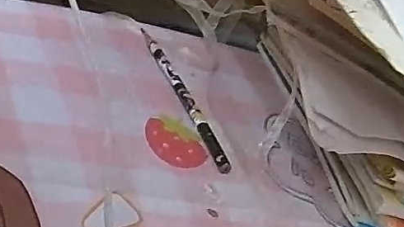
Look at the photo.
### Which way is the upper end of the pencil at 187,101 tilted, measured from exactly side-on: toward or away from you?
away from me

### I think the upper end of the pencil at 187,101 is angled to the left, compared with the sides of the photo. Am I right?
yes

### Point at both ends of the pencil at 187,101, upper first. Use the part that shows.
142,32 and 228,173

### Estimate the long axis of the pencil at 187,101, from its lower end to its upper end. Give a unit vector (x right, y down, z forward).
x=-0.41, y=-0.65, z=0.64

